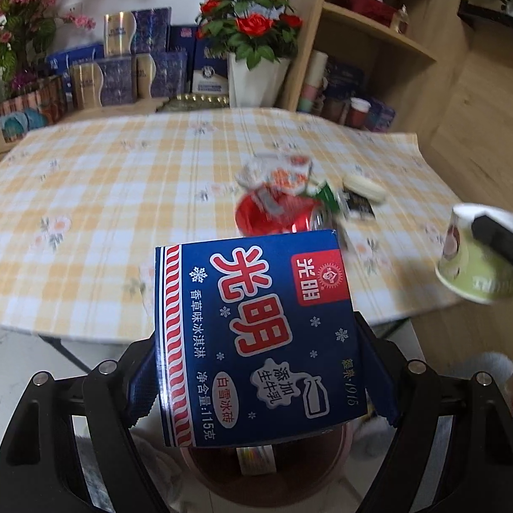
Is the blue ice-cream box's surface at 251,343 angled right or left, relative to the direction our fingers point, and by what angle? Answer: 6 degrees right.
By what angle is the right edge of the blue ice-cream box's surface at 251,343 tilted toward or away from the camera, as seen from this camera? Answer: 3 degrees away from the camera.
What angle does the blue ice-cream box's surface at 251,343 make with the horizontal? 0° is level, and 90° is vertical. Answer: 14 degrees.
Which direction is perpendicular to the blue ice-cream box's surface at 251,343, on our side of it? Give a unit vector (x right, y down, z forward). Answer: (0.08, -0.43, -0.90)
